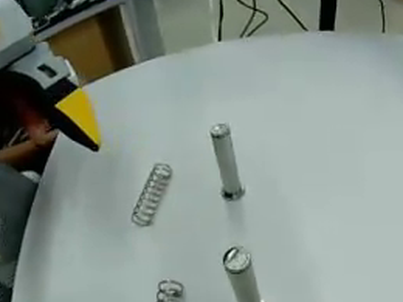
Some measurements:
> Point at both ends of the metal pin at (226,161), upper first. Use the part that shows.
(219,124) and (234,199)
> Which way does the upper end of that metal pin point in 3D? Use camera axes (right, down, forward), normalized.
(-0.22, -0.77, -0.60)
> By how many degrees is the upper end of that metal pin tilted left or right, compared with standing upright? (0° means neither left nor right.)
0°.
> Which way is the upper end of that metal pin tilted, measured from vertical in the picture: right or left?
Left.
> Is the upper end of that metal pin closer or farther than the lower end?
Closer.
